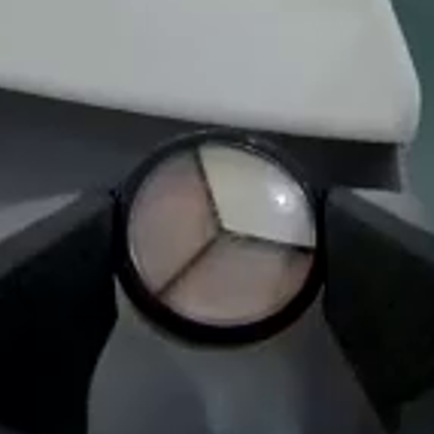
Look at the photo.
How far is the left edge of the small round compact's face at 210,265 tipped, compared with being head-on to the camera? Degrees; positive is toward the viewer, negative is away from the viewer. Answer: -1
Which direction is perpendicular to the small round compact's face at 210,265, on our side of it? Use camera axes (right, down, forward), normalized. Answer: [0.00, -0.11, -0.99]
